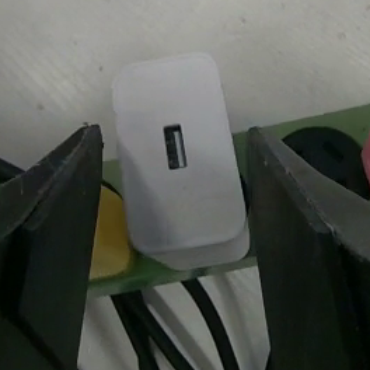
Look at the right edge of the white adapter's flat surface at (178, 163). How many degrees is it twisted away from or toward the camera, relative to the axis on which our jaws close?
7 degrees toward.
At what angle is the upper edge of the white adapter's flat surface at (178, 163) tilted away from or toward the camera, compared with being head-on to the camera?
3 degrees away.
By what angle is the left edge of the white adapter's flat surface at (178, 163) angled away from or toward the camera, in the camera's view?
7 degrees away.
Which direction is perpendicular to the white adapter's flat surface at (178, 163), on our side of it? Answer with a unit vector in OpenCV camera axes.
[-0.11, -0.02, -0.99]
